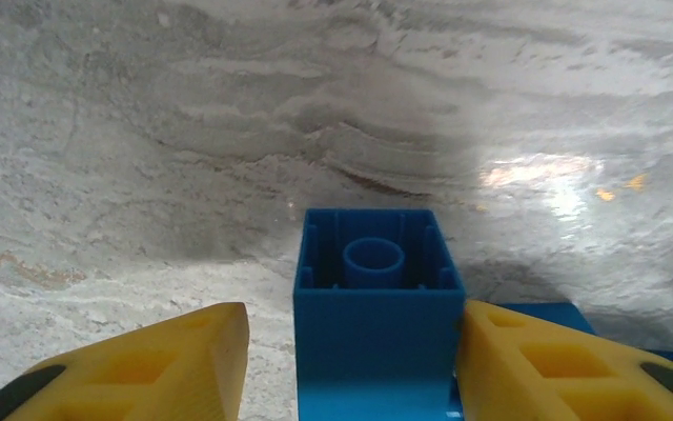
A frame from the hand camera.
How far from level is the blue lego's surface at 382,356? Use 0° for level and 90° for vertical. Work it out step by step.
Normal (right, down, forward): (0.01, 0.51, -0.86)
Up: (-0.01, 0.48, -0.88)
Result: 2 degrees.
